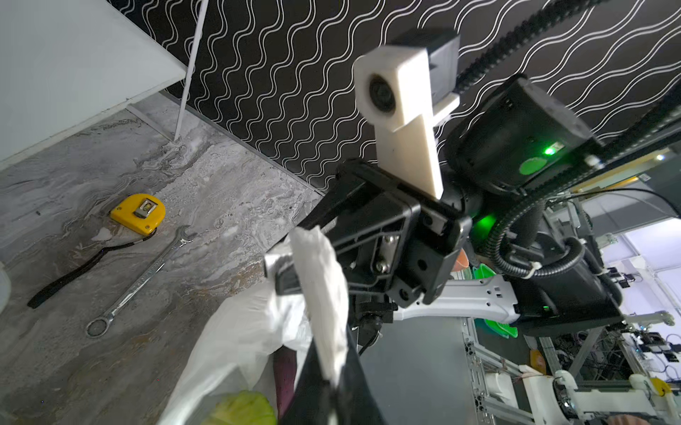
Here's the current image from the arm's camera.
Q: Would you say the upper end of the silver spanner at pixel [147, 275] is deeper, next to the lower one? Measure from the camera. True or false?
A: true
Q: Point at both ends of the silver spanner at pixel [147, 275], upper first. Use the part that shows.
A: [191, 228] and [88, 337]
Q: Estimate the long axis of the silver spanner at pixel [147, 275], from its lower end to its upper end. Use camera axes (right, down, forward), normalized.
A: [0.28, -0.67, 0.69]
